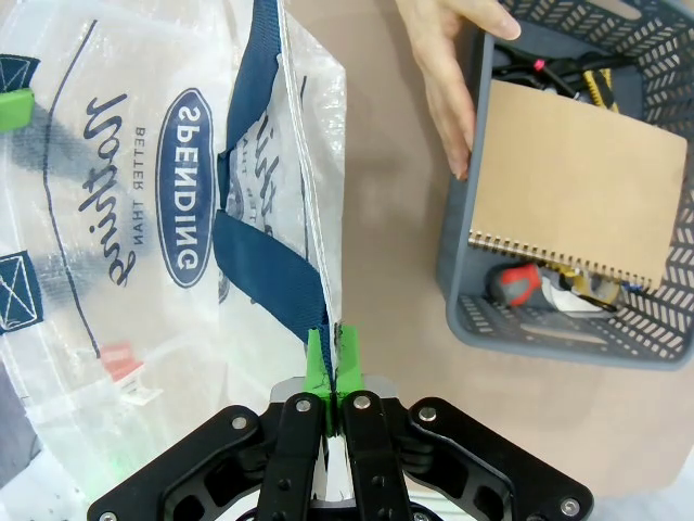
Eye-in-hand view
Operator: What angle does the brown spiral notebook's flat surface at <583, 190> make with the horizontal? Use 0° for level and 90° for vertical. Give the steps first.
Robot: Normal (right, down, forward): [-0.16, 0.17, -0.97]
Up: [-0.05, 0.15, -0.99]
Result: 6°
